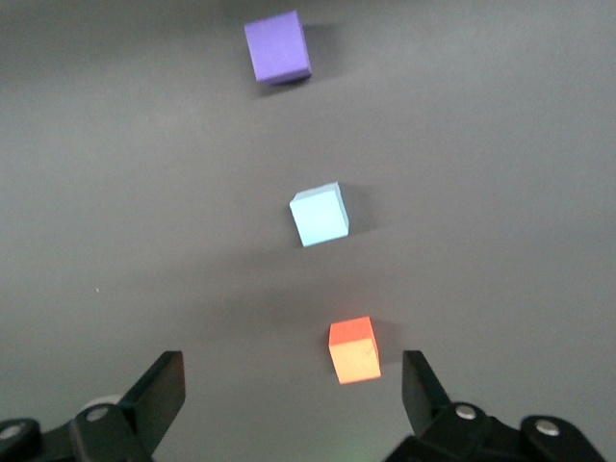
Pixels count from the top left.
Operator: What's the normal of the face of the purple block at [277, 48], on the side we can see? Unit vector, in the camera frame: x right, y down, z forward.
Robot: (-0.08, 0.28, -0.96)
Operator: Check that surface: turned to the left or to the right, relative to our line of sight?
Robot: left
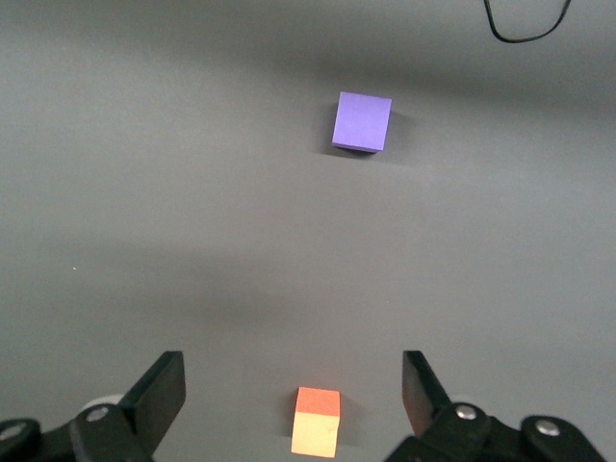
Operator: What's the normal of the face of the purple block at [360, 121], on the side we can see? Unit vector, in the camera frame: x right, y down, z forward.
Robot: (-0.05, 0.16, -0.99)
